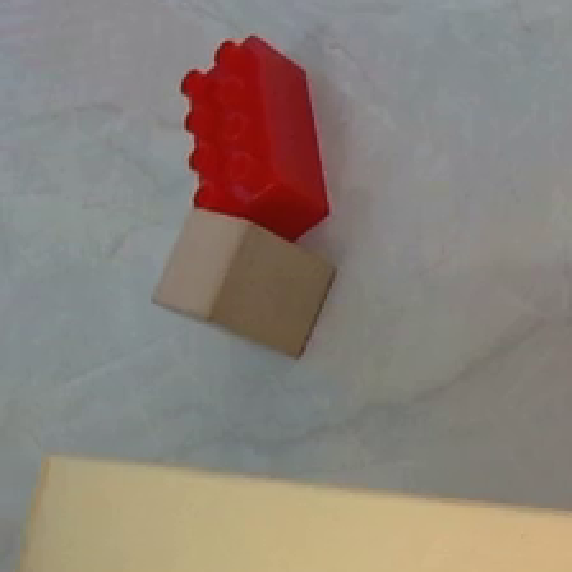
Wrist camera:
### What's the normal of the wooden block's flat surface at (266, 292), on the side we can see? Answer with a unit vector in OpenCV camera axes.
x=0.49, y=0.12, z=-0.86

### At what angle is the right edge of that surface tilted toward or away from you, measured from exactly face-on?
29° away from me.

